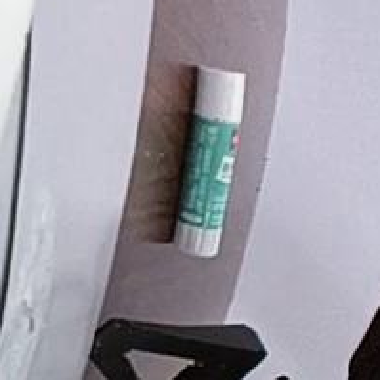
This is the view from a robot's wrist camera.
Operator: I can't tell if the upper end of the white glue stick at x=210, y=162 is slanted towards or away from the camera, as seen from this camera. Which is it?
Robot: Towards.
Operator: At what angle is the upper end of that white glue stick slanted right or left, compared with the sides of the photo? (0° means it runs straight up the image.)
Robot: 9 degrees right.
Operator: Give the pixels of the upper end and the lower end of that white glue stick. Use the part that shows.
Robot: x=222, y=69 and x=193, y=254
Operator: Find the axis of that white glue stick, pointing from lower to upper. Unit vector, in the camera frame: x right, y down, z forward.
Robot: x=0.18, y=-0.96, z=-0.22
